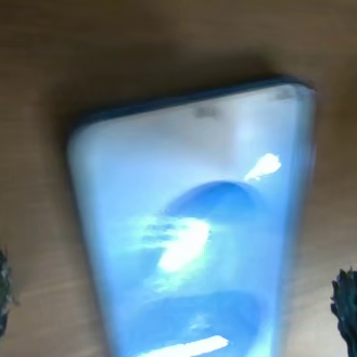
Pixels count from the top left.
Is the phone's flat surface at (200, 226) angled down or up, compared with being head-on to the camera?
down
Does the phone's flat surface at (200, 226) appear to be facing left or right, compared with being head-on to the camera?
right
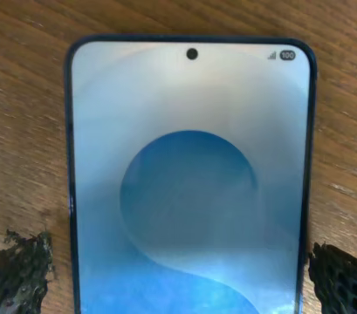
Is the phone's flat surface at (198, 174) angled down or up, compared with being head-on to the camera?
down
